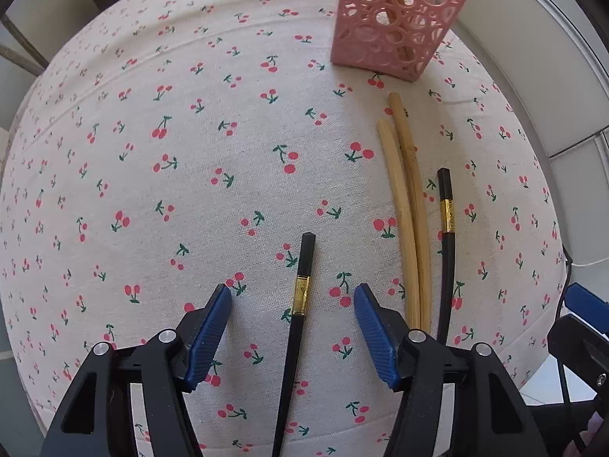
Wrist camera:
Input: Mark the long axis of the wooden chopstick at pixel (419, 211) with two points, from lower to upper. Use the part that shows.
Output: (425, 333) and (391, 92)
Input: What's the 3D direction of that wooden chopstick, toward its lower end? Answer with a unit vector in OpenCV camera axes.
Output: [0.06, 0.99, -0.14]
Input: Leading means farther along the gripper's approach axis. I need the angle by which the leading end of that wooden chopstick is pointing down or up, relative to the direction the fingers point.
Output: Up by 66 degrees.
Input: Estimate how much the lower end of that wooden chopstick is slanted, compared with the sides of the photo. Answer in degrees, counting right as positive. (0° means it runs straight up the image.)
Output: 8
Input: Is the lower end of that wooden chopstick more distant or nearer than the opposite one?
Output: Nearer.
